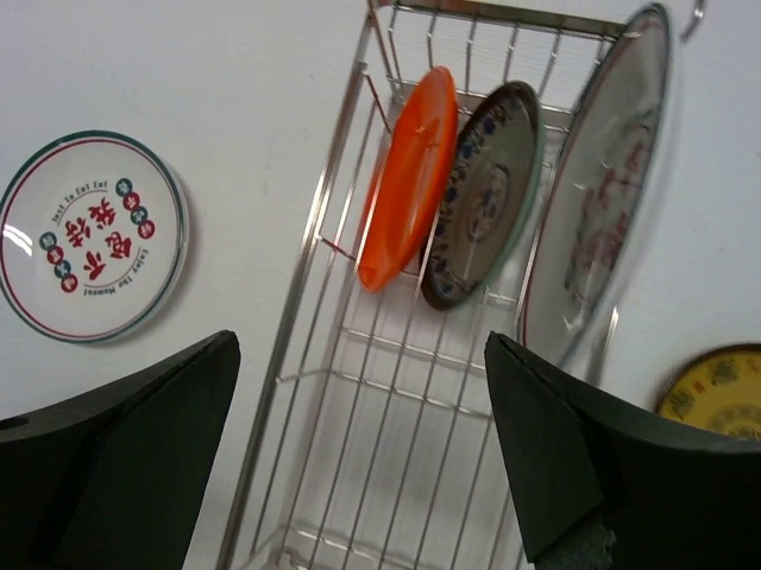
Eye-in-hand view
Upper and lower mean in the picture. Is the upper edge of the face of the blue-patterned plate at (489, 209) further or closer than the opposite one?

further

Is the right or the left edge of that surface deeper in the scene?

the left edge

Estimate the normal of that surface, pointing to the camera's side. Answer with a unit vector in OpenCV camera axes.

x=-0.94, y=-0.25, z=-0.25

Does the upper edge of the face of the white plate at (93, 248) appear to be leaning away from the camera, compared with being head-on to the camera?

yep

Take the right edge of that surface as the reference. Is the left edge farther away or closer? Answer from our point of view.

farther away

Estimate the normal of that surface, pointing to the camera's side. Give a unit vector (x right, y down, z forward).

x=-0.16, y=-0.07, z=-0.98

